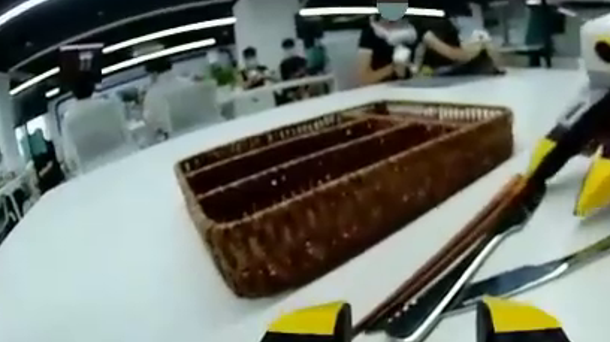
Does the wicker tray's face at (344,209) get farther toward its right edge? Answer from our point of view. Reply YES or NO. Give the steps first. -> Normal (right, down, forward): (0.43, 0.12, -0.89)
Result: YES
